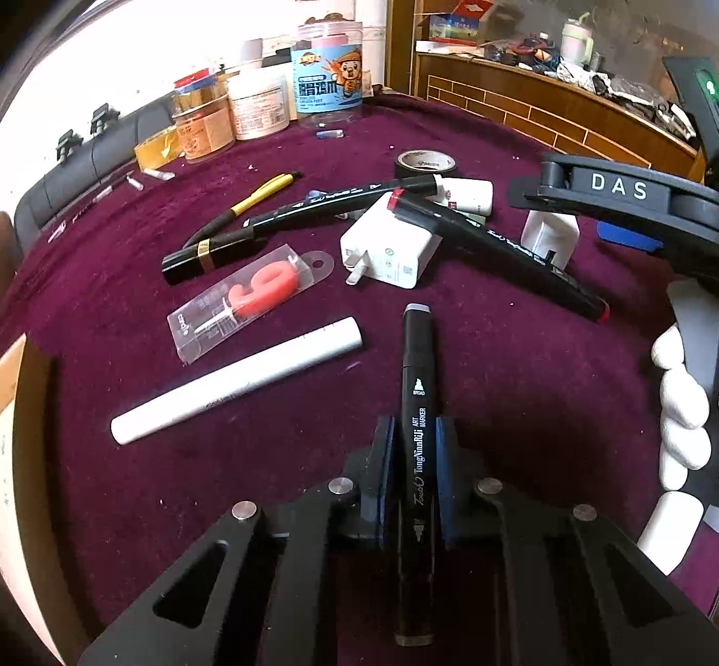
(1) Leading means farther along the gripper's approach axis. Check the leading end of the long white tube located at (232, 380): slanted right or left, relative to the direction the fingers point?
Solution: right
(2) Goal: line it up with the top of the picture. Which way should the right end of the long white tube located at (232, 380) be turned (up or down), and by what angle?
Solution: turn it 23 degrees down
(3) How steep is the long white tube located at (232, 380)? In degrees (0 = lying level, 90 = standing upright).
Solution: 2 degrees
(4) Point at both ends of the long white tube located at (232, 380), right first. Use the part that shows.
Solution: (359, 329) and (112, 434)
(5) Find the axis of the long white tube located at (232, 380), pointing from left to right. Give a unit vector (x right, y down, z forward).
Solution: [0.93, -0.36, 0.13]
